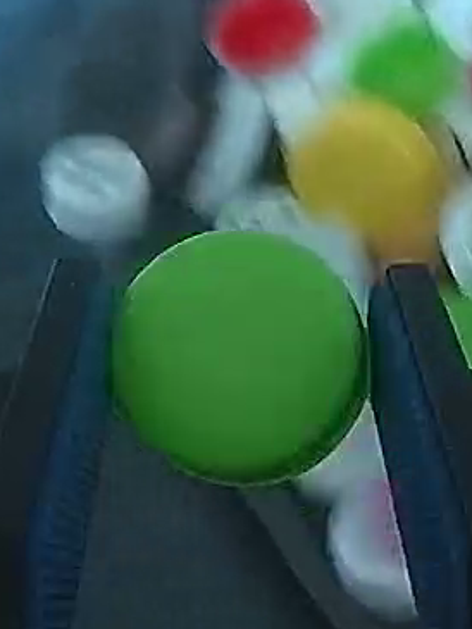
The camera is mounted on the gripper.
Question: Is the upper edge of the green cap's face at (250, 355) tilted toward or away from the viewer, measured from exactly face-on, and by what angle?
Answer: 12° away from the viewer

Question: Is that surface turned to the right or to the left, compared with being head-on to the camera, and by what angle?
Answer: 1° to the left

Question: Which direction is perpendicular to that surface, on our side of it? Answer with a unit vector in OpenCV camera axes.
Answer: (-0.03, -0.25, -0.97)

